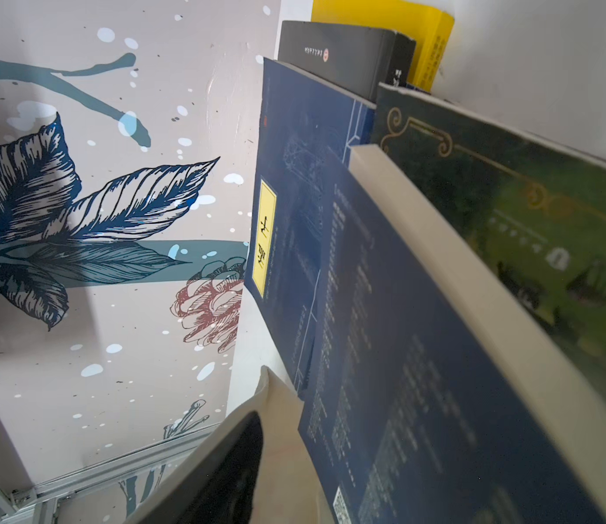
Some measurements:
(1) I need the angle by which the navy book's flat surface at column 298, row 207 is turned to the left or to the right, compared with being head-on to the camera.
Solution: Left by 65°
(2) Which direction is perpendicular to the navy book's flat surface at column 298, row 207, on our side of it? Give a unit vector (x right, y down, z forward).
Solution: (-0.90, 0.10, -0.42)
